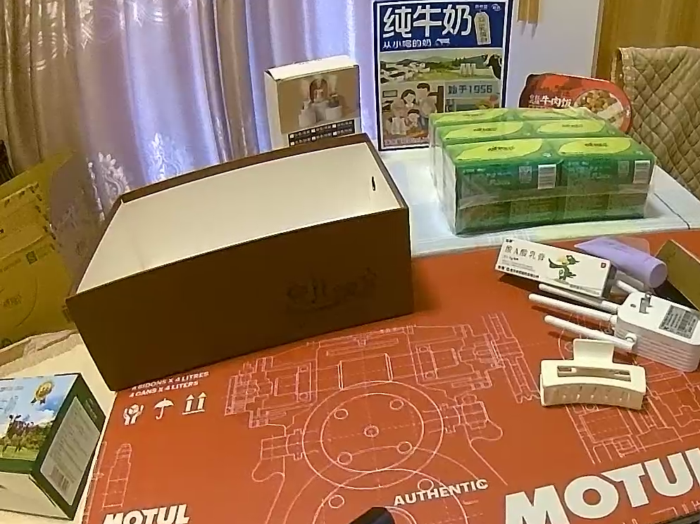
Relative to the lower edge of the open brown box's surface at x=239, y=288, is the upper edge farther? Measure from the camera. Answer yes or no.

no

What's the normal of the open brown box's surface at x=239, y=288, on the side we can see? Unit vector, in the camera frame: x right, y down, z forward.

x=0.15, y=0.49, z=-0.86

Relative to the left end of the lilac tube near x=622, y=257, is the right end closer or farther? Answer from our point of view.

closer

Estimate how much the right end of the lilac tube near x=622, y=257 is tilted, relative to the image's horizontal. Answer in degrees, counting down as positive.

25

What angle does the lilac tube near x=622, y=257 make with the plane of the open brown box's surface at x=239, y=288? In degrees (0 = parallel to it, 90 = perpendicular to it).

76°

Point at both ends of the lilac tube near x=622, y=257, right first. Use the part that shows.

x=666, y=277 and x=578, y=237

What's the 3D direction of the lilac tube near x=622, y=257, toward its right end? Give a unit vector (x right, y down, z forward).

x=0.28, y=0.29, z=-0.92

